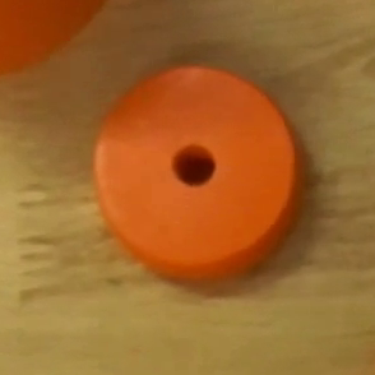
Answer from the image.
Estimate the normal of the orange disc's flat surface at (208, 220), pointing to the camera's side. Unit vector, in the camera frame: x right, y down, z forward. (-0.19, -0.27, -0.94)
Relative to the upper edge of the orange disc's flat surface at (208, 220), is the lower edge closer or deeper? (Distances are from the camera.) Closer.
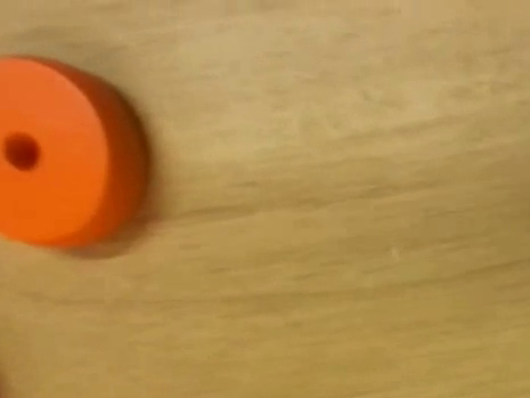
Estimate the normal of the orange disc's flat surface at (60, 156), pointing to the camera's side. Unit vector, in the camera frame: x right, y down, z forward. (-0.51, -0.03, -0.86)
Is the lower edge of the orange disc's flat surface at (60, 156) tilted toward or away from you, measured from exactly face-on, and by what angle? Toward by 3°.
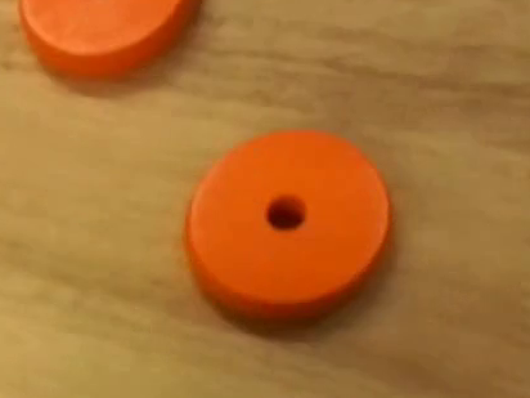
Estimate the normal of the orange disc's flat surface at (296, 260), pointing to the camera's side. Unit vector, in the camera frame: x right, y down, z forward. (0.00, -0.40, -0.92)
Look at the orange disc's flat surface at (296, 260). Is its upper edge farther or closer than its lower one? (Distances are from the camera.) Farther.
